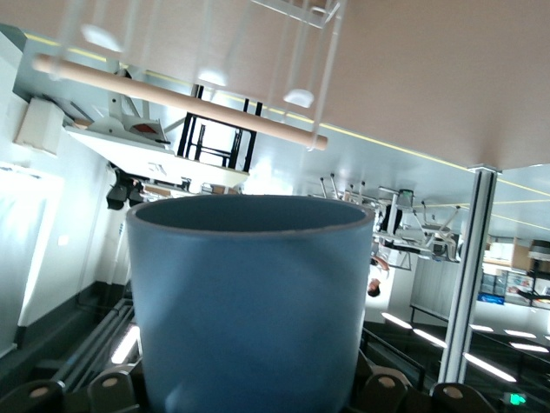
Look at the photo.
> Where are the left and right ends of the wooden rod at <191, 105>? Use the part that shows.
<33, 59> and <314, 140>
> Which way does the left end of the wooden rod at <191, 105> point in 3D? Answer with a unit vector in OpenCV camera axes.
(-0.95, -0.22, -0.22)
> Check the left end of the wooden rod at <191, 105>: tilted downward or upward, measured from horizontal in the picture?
Up.
